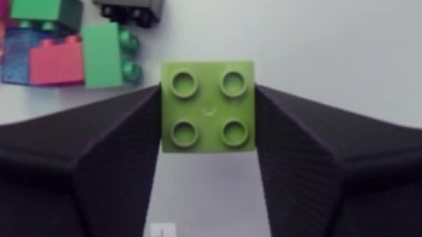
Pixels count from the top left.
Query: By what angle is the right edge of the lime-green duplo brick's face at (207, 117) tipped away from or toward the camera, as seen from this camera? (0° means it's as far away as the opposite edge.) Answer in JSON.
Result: {"direction": "none", "degrees": 0}
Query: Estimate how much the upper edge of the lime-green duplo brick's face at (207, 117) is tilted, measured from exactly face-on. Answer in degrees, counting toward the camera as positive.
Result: 8
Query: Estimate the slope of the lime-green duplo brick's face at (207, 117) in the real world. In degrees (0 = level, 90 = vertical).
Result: 4°
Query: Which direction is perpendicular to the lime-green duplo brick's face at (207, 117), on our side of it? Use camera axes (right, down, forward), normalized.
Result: [0.00, 0.13, -0.99]
